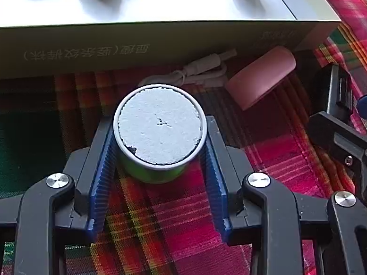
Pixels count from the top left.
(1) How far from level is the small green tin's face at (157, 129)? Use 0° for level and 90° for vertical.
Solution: 13 degrees.
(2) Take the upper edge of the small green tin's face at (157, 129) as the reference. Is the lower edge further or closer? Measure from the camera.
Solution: Closer.
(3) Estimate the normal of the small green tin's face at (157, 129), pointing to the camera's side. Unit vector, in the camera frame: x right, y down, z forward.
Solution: (0.15, -0.35, -0.92)
